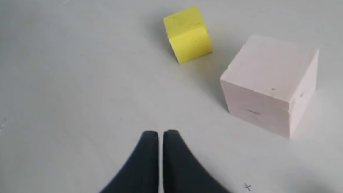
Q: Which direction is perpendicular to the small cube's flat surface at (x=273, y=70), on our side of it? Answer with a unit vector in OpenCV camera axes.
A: x=-0.31, y=-0.58, z=-0.76
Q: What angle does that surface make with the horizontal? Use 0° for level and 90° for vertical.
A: 0°
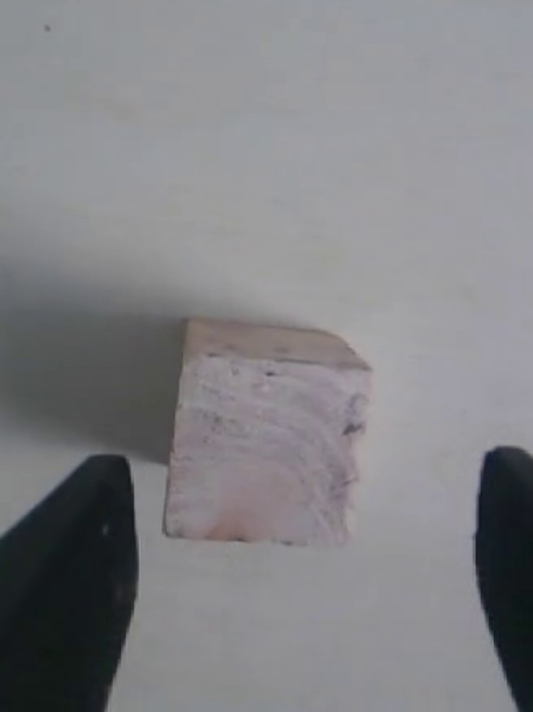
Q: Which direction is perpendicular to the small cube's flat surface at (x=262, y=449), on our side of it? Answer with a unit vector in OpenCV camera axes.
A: x=0.09, y=0.15, z=-0.98
